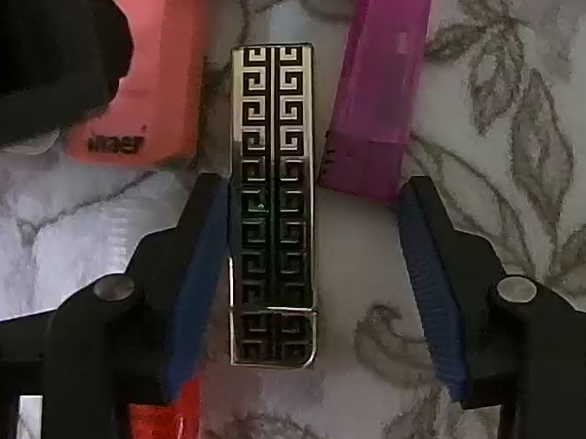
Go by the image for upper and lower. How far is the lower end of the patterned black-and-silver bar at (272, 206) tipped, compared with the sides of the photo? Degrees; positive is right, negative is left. 0
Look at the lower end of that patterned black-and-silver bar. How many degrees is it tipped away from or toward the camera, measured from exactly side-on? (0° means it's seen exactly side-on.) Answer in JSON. {"direction": "none", "degrees": 0}
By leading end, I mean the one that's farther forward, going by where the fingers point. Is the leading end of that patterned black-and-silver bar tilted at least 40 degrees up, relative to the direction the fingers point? yes
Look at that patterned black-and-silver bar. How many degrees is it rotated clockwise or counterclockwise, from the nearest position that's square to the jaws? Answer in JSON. {"direction": "none", "degrees": 0}
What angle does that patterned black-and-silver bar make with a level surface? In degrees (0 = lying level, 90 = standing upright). 1 degree
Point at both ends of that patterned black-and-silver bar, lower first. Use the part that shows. (273, 368) and (273, 42)
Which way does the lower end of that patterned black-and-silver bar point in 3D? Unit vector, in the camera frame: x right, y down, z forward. [0.00, 1.00, 0.02]
